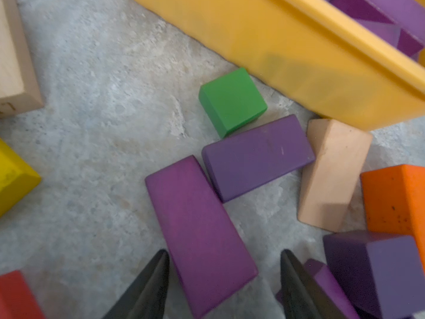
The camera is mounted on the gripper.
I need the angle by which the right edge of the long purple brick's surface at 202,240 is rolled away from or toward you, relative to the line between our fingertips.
2° toward
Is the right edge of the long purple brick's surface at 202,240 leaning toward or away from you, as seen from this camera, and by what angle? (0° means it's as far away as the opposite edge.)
8° toward
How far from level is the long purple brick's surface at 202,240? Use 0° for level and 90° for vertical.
17°
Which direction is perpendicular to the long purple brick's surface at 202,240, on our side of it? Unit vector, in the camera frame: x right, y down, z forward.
[-0.09, -0.36, -0.93]
